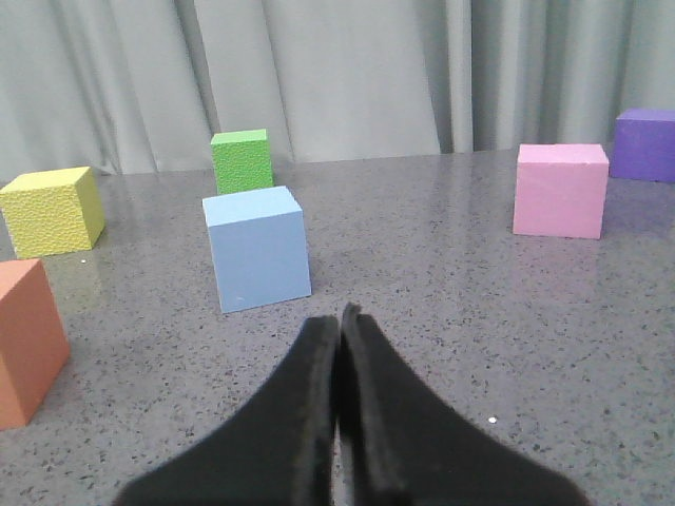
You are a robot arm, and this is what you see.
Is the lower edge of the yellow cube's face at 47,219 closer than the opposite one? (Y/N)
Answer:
N
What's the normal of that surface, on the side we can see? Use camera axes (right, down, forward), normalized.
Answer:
[0.25, 0.41, -0.88]
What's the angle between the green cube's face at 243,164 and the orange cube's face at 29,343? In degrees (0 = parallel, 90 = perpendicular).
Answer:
87 deg.
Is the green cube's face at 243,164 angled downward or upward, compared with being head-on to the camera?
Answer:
Down.
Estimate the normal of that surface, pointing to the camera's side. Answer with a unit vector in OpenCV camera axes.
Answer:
[0.15, 0.42, -0.89]
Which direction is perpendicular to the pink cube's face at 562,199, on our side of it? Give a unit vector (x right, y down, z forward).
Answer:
[-0.35, 0.42, -0.84]
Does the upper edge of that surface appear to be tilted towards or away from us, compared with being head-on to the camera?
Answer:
Towards.
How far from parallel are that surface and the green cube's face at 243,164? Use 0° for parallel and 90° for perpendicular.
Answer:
29 deg.
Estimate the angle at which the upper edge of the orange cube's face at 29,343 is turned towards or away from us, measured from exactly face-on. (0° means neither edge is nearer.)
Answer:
Away by 7 deg.
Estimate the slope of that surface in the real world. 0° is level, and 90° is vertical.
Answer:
89 deg.
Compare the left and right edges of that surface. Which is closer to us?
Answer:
Left.
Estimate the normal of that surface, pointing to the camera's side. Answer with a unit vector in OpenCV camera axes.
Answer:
[0.99, -0.10, 0.07]
